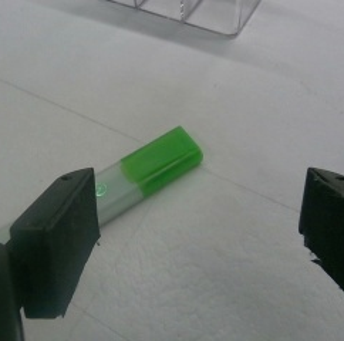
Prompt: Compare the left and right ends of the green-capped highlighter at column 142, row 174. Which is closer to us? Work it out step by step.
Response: Ends: right column 194, row 140; left column 88, row 208
Axis, left to right (right, down, forward): x=0.81, y=-0.53, z=0.24
Result: Left.

